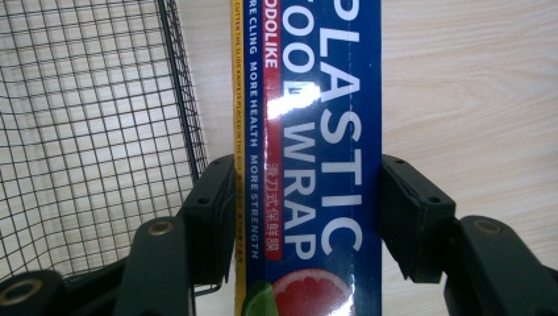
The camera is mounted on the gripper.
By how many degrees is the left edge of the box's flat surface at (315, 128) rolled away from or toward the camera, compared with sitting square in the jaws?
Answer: Toward by 12°
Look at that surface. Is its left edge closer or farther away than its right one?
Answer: Closer
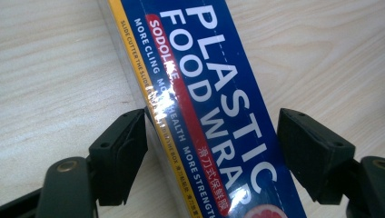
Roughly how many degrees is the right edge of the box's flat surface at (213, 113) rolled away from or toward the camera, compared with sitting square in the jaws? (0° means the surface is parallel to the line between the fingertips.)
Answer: Away by 17°
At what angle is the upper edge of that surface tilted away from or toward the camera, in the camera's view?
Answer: Away by 6°
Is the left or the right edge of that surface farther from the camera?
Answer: Right
